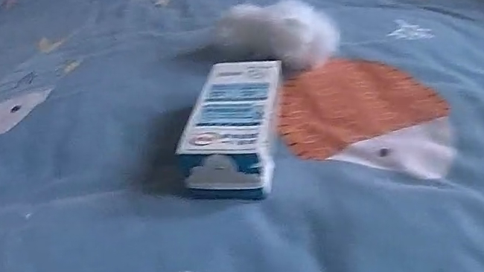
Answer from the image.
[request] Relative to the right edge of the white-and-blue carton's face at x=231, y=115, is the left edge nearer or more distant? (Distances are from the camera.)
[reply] more distant
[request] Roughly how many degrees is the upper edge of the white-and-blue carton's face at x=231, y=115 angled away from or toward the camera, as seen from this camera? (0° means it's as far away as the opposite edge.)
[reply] away from the camera by 57 degrees
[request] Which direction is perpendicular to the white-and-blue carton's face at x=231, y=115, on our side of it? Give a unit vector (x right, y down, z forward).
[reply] [-0.11, -0.81, -0.58]
